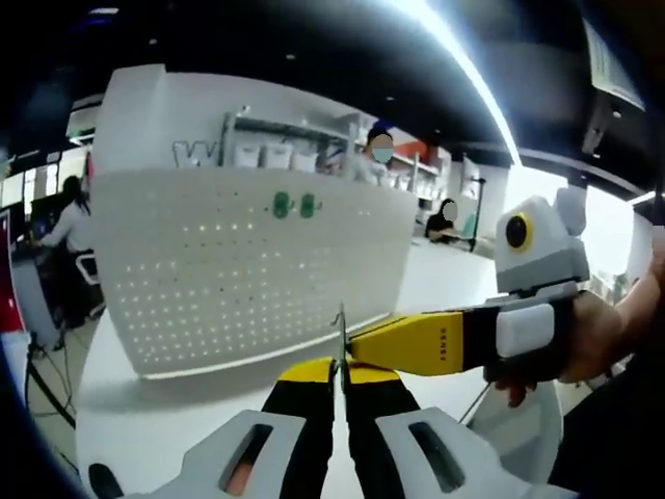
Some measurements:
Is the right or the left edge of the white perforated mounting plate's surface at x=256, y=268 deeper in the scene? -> The right edge
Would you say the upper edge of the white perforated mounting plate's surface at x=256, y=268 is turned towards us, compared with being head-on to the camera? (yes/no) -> Yes
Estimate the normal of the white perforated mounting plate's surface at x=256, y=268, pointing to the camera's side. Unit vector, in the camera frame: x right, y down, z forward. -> x=0.58, y=0.29, z=-0.76
